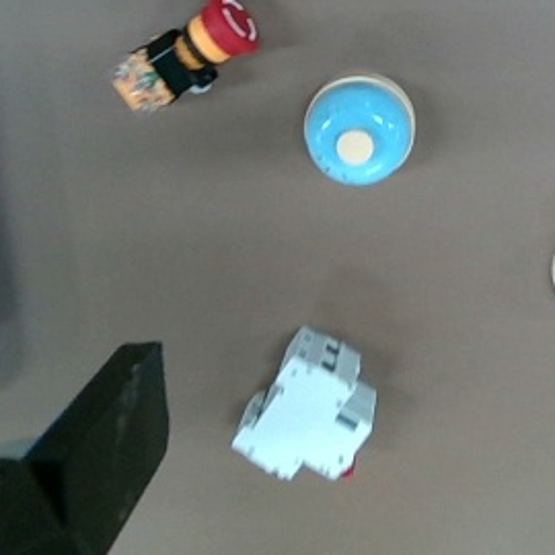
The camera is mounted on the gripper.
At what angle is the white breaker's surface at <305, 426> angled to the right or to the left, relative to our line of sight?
left by 10 degrees
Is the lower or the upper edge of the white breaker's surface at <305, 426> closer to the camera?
upper
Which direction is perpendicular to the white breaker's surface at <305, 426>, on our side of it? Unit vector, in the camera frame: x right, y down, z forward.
[-0.18, 0.42, -0.89]
